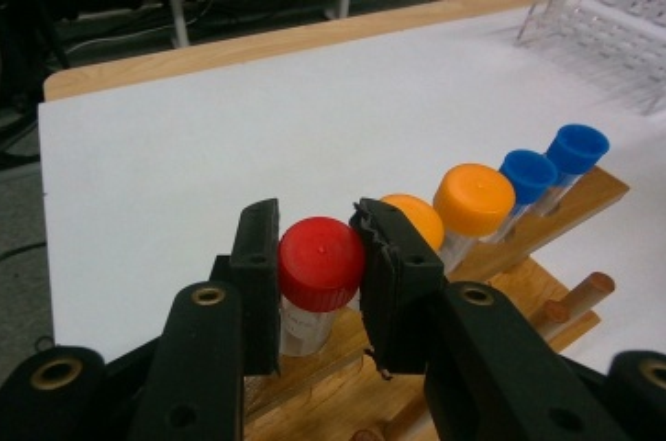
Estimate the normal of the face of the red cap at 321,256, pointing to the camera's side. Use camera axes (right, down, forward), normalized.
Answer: (0.16, -0.61, -0.77)
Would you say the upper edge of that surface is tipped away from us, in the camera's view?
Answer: Yes.
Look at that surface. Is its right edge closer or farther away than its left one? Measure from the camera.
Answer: Farther away.
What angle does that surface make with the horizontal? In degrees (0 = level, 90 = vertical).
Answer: 4 deg.
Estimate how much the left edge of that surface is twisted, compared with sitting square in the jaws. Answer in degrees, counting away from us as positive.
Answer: -3
